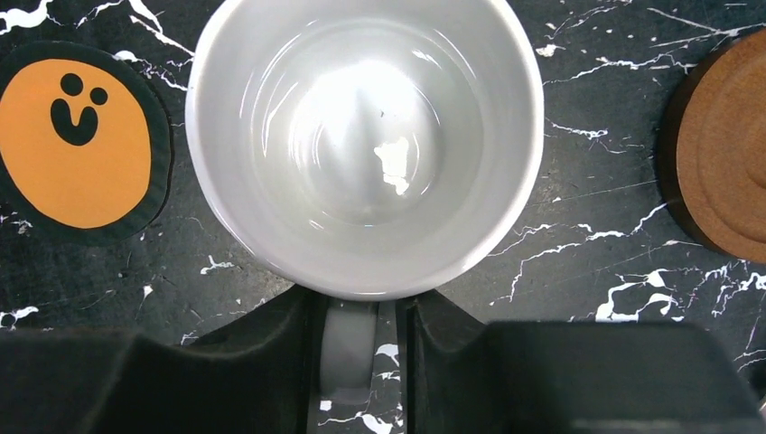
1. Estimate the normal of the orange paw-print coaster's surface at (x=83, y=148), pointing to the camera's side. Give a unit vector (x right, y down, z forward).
x=0.04, y=0.09, z=-0.99
